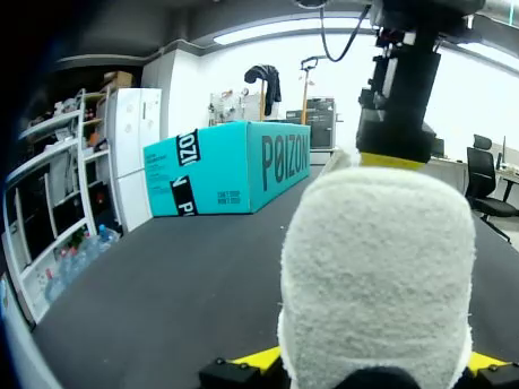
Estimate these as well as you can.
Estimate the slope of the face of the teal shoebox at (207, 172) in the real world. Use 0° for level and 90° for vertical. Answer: 89 degrees
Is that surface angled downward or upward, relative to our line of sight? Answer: Downward
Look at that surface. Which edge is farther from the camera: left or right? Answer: The left edge
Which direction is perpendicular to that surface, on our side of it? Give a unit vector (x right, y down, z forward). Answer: [-0.40, 0.25, -0.88]
